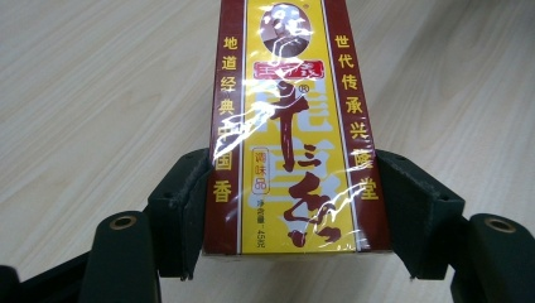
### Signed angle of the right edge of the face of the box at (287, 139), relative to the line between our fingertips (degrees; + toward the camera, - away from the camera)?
1

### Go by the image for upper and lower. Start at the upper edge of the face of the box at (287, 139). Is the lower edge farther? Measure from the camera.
No.

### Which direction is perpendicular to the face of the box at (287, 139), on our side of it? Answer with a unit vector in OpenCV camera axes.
[-0.02, -0.41, -0.91]

